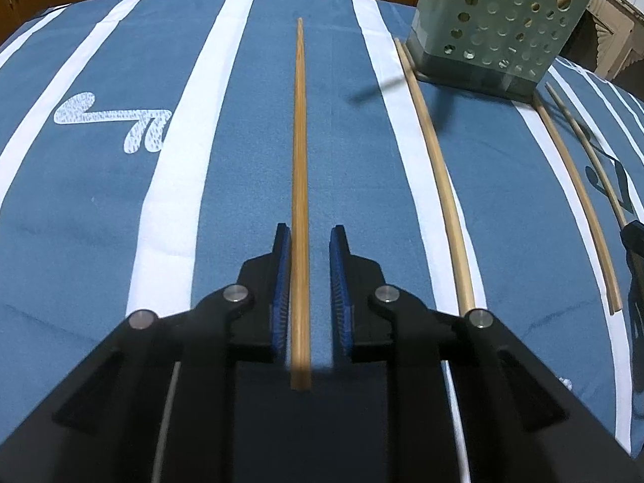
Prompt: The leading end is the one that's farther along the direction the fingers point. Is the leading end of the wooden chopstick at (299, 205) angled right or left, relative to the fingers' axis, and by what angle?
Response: Left by 1 deg.

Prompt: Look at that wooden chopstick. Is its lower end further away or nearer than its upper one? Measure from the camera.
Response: Nearer.

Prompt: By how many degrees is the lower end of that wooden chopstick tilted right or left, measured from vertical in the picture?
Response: 0 deg.

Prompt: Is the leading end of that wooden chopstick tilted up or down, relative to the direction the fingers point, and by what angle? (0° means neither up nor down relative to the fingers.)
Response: Up by 36 deg.

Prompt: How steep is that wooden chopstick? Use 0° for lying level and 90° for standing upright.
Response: 1 deg.

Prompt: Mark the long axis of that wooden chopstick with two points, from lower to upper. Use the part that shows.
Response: (301, 390) and (301, 18)

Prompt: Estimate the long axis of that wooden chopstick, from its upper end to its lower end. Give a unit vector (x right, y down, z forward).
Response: [0.04, 0.91, -0.41]

